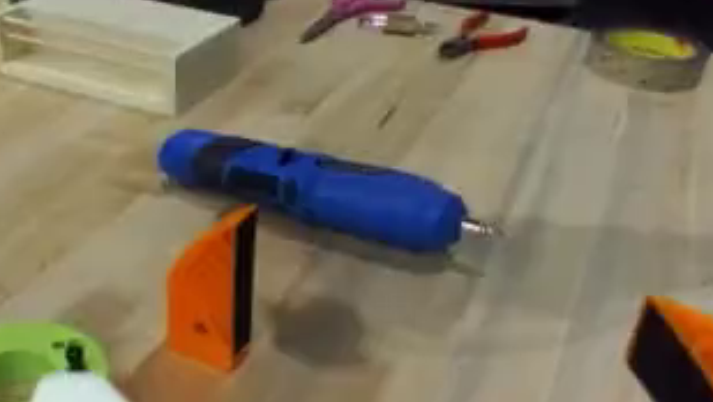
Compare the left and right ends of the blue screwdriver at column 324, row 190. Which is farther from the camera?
The left end.
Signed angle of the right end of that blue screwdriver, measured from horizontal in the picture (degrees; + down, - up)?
15
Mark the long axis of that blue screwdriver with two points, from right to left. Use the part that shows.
column 491, row 236 and column 161, row 145
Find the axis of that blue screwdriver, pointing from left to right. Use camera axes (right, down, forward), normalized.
[0.92, 0.26, -0.30]
